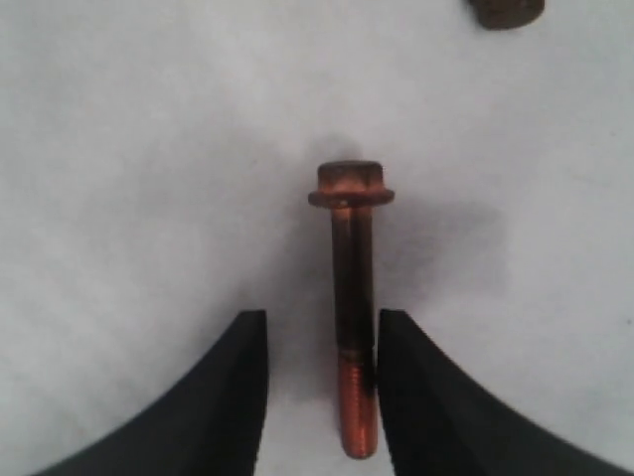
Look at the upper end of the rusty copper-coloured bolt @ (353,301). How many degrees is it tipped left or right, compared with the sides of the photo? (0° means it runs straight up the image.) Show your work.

Ends: upper (347,161); lower (359,458)
Result: Left by 2 degrees.

